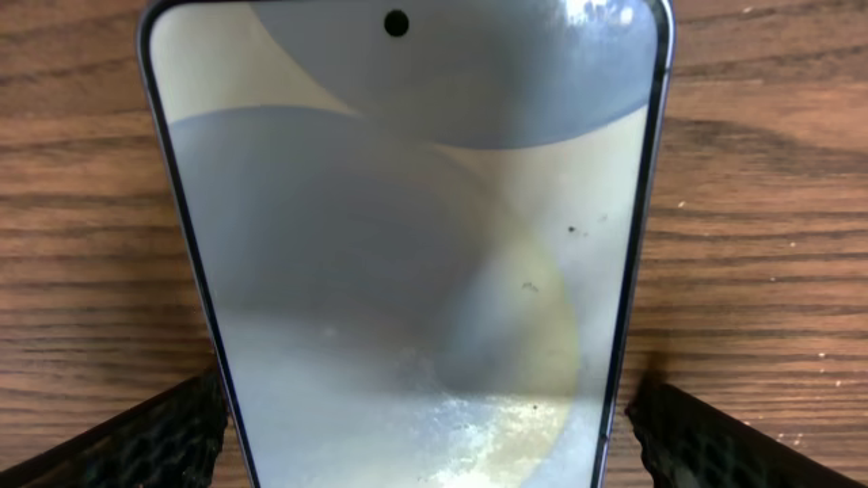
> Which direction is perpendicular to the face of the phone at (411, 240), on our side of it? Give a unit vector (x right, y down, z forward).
(-0.03, 0.38, -0.93)
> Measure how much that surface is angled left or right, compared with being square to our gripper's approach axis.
1 degree left
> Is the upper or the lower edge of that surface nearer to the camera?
the upper edge
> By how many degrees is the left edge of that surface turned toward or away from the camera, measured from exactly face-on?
5 degrees away from the camera
